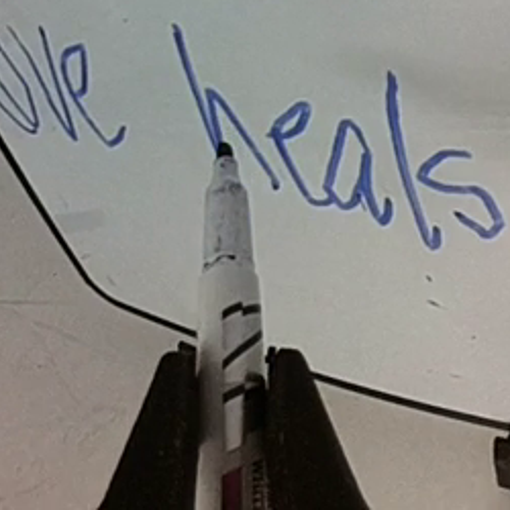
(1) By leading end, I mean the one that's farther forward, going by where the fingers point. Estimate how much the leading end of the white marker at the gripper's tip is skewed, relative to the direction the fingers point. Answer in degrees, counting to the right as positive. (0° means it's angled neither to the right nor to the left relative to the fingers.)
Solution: -1
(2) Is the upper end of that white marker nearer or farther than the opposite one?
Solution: farther
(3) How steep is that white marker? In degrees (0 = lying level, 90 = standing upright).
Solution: 14°
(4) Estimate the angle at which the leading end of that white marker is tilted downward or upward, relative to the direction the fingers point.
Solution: 0°
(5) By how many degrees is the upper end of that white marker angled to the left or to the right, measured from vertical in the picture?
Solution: 1° to the left
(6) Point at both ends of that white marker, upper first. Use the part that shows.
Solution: <226, 143> and <233, 509>
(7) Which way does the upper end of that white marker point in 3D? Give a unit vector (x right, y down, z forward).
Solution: (-0.04, -0.71, 0.70)
